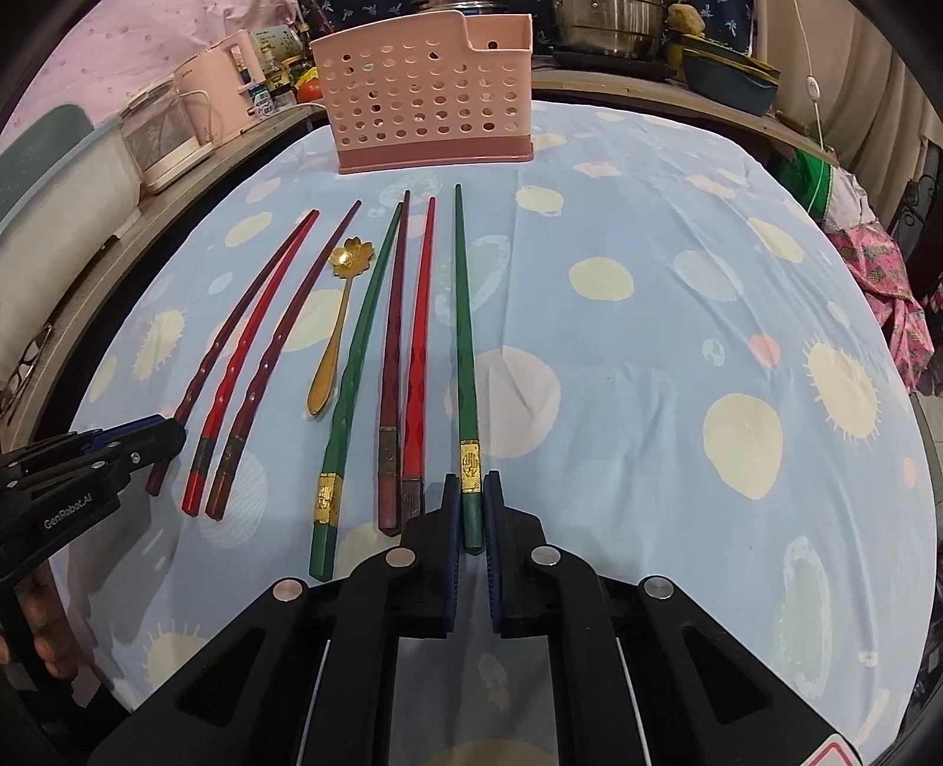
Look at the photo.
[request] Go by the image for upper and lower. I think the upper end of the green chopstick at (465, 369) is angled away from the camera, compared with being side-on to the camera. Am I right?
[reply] yes
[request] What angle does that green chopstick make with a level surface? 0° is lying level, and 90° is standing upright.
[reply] 1 deg
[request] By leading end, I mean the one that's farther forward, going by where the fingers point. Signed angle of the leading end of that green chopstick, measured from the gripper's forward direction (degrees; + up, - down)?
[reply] 42
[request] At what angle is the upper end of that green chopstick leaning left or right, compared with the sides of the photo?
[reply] 3 deg left
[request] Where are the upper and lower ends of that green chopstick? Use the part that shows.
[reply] (458, 184) and (475, 554)
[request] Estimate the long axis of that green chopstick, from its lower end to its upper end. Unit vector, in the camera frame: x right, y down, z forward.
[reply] x=-0.05, y=-0.82, z=0.58
